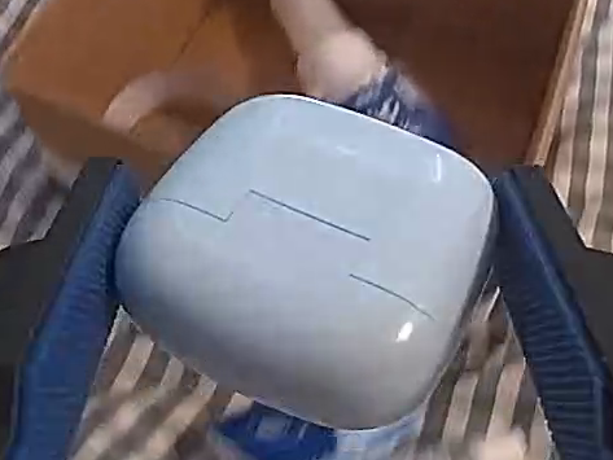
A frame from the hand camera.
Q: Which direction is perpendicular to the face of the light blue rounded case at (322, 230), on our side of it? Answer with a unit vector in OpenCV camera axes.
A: (0.05, -0.54, -0.84)
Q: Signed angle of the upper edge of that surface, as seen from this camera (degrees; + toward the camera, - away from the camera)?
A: -32
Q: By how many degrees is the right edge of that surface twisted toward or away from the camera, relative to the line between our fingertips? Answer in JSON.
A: {"direction": "away", "degrees": 3}
